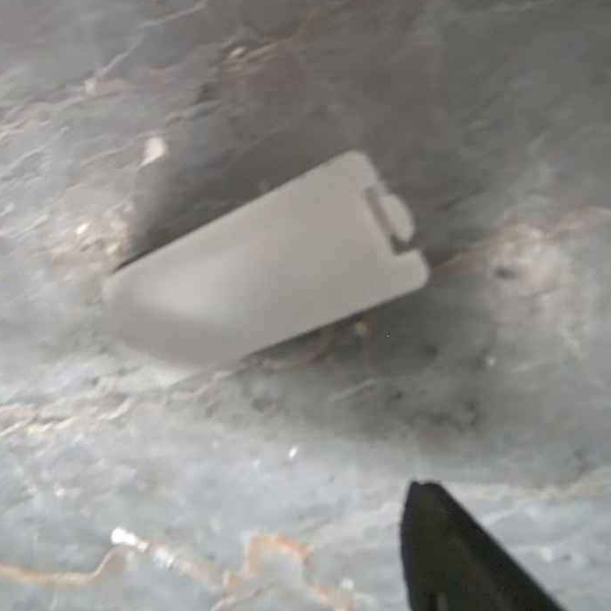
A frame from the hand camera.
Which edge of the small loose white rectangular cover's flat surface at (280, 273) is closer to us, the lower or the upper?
the upper edge
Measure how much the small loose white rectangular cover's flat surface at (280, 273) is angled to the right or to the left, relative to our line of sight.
to the left by 14°
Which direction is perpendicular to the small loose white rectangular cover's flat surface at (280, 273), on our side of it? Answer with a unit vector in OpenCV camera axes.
x=-0.19, y=0.49, z=-0.85
